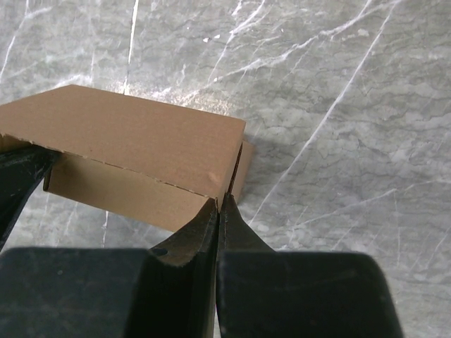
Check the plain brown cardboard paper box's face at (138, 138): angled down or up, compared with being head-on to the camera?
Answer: Up.
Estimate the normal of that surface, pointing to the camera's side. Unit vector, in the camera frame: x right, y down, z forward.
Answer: x=0.15, y=-0.82, z=-0.55
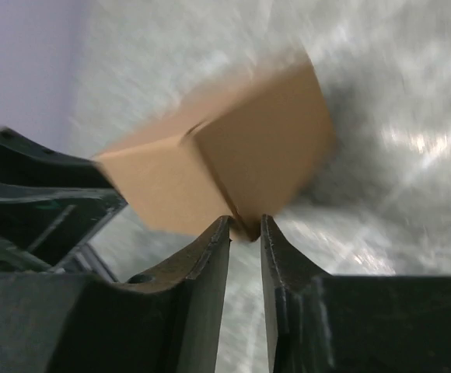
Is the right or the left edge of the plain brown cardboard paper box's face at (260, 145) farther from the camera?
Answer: Right.
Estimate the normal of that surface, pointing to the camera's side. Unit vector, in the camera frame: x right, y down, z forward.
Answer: x=0.64, y=0.11, z=-0.76
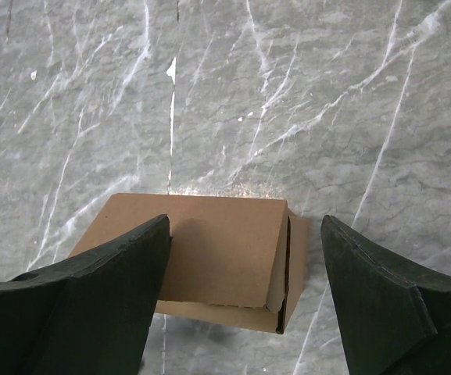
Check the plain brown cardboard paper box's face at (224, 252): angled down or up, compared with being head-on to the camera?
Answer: Up.
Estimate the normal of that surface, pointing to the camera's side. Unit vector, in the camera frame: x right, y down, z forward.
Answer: x=-0.30, y=-0.60, z=-0.74
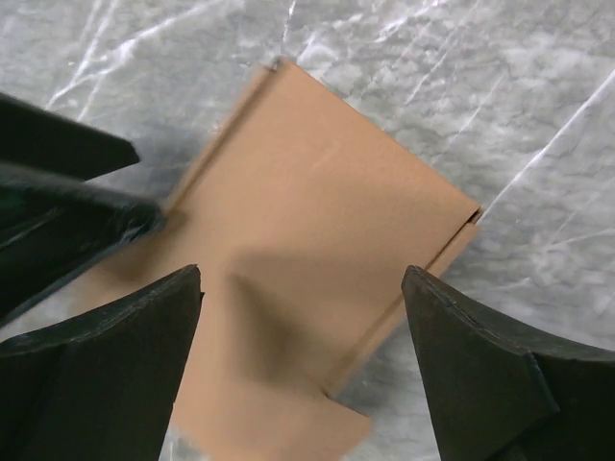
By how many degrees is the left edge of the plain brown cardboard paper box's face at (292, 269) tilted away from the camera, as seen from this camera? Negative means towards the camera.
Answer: 14
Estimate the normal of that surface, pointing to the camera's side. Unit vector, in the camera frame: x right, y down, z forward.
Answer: x=-0.20, y=0.00, z=-0.98
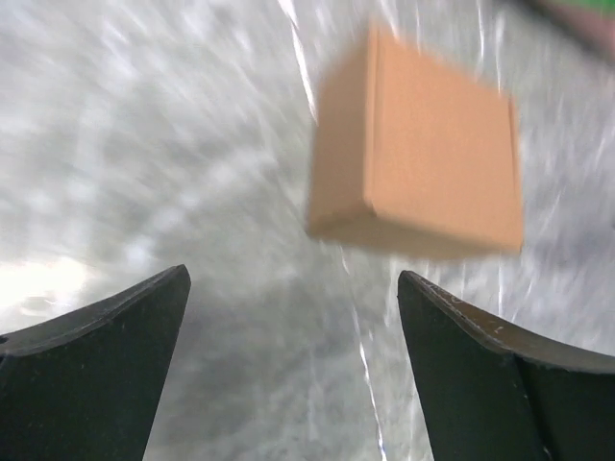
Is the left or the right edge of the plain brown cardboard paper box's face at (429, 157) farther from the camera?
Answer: Right.
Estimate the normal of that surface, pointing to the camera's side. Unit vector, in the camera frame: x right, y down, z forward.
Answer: x=0.44, y=-0.20, z=-0.87
